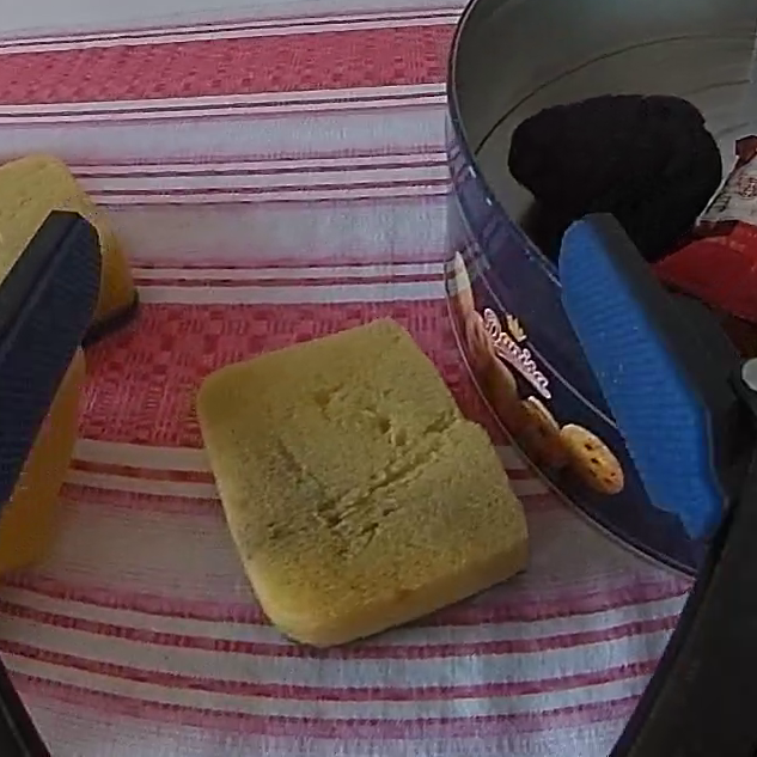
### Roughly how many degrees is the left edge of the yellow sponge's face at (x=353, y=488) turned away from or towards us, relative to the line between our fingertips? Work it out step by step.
Normal (right, down, forward): x=-0.07, y=-0.55, z=-0.83
Line between the fingertips: x=1.00, y=-0.02, z=0.08
Result: 7° away.

